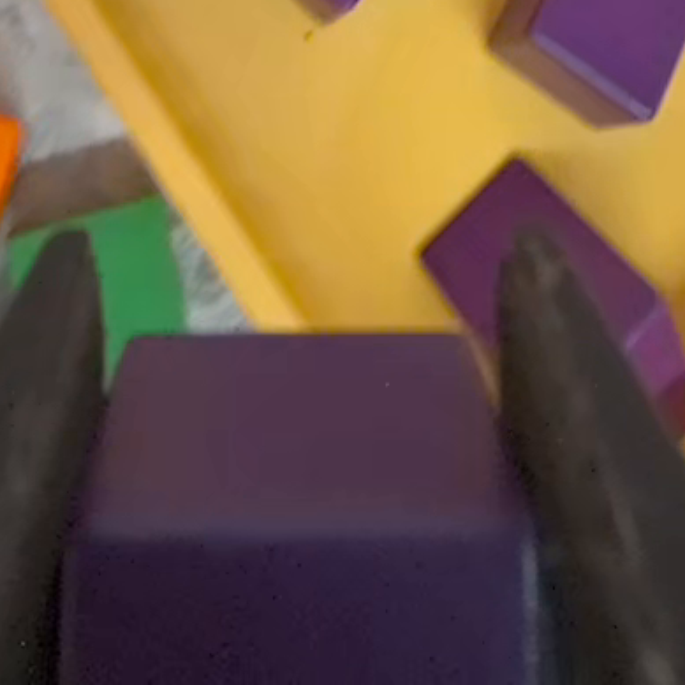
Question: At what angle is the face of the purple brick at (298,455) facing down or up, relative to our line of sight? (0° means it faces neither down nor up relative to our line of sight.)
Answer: Up by 63°.

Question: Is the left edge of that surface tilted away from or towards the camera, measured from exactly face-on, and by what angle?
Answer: Away from the camera by 1°.

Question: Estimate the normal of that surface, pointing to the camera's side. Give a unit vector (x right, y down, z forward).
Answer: [0.00, -0.92, -0.40]

